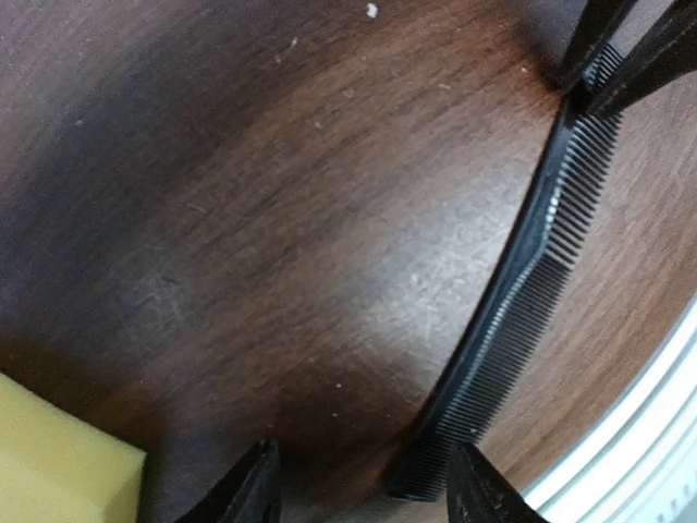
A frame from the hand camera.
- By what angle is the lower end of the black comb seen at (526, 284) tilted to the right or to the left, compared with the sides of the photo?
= left by 25 deg
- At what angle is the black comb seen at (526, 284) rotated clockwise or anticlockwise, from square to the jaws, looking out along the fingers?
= clockwise by 29 deg
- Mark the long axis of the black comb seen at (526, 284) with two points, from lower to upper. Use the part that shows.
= (398, 499) and (611, 47)
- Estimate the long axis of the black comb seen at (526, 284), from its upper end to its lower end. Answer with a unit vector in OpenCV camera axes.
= (-0.45, 0.89, 0.03)
